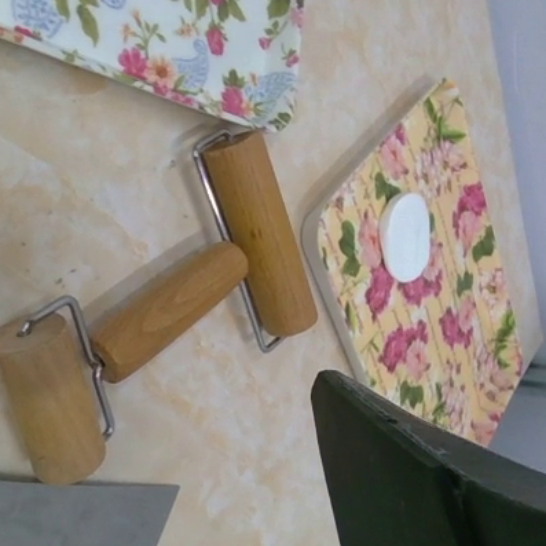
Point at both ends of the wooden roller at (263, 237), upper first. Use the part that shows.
(233, 137) and (292, 334)
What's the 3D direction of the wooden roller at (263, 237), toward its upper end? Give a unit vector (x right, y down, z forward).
x=-0.27, y=-0.90, z=-0.34
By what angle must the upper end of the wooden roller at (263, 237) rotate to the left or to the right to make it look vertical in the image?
Turn it 17° to the right.
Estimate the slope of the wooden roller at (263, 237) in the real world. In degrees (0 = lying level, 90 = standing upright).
0°.
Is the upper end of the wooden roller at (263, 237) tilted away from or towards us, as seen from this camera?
Towards us.
